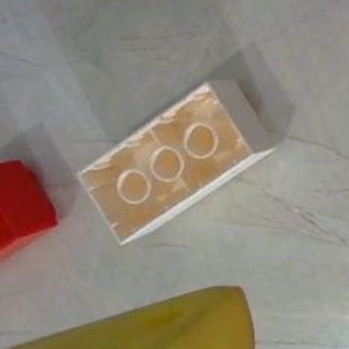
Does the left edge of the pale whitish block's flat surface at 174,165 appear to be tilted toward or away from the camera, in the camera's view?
away from the camera

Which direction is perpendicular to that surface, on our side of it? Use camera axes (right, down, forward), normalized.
x=-0.58, y=0.11, z=-0.81

